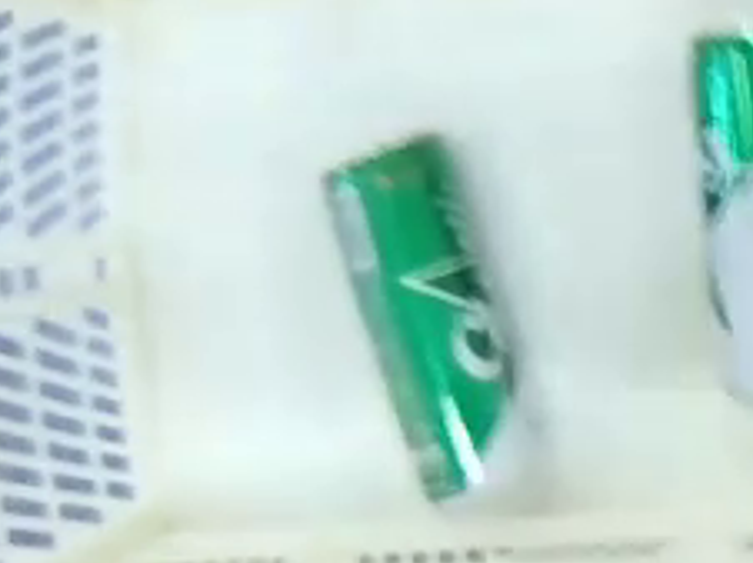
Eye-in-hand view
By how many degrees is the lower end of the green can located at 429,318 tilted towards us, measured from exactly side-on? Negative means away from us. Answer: 1
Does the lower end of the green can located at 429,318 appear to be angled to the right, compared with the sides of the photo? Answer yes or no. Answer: Yes
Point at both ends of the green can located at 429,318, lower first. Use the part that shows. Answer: 482,487 and 384,146
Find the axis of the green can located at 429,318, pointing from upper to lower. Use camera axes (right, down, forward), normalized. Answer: x=0.29, y=0.96, z=-0.06
